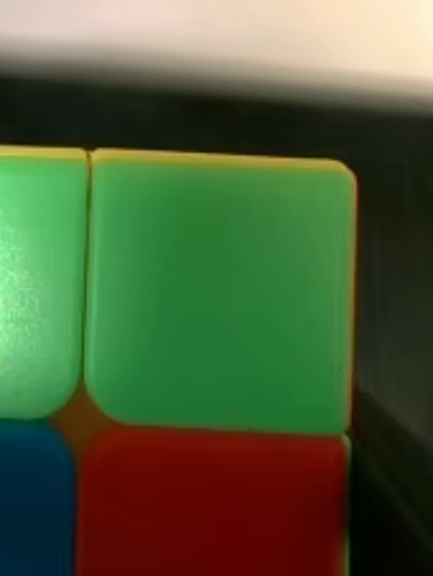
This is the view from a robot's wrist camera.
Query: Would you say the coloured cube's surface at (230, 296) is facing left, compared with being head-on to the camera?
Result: no
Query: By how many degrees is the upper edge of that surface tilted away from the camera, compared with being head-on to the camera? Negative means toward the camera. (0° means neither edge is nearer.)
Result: -4
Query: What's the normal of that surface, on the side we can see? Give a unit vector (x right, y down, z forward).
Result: x=0.13, y=0.07, z=-0.99
